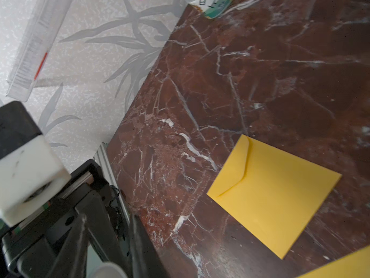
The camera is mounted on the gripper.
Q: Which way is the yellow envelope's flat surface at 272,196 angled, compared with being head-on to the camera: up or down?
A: Up.
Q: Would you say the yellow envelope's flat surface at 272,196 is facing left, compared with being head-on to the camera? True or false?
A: True.
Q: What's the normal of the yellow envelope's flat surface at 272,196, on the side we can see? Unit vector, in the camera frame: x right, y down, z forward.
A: x=-0.61, y=-0.31, z=-0.73
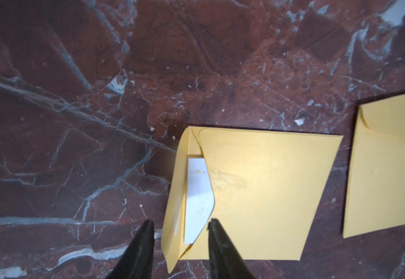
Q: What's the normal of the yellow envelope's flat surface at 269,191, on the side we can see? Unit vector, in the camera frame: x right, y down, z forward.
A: x=0.17, y=0.29, z=-0.94
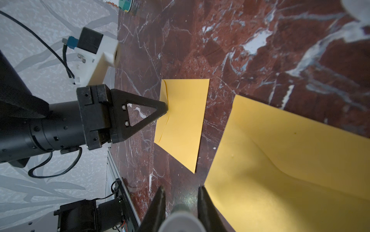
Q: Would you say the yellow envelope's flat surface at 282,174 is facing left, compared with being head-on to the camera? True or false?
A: True.
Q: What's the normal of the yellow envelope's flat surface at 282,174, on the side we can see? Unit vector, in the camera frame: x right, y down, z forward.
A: x=-0.76, y=-0.02, z=-0.65
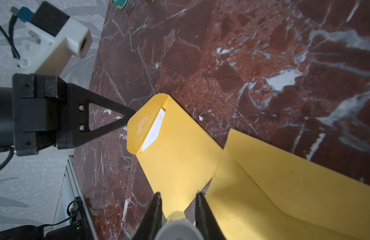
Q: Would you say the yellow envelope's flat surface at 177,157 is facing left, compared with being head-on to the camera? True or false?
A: True.
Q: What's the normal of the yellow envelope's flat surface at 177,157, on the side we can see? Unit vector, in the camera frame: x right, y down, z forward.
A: x=-0.61, y=-0.15, z=-0.77
